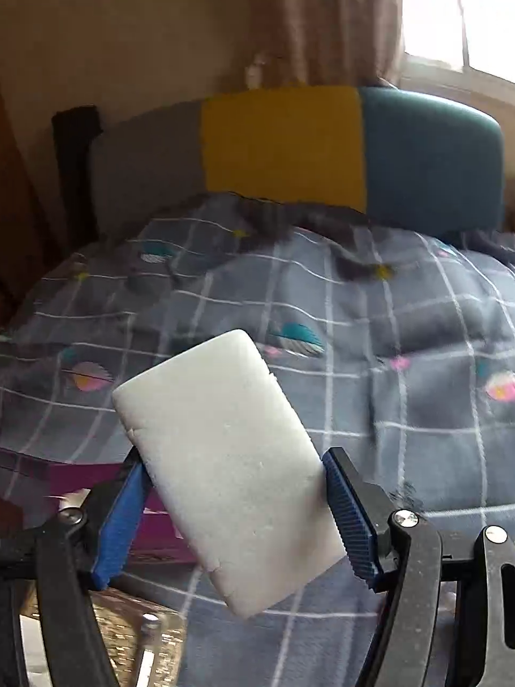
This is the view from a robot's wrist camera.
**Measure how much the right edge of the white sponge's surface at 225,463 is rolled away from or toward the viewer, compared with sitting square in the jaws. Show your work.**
Normal (right, down, forward): [0.17, -0.42, -0.89]
Line between the fingertips: [1.00, 0.01, 0.07]
Result: 7 degrees away from the viewer

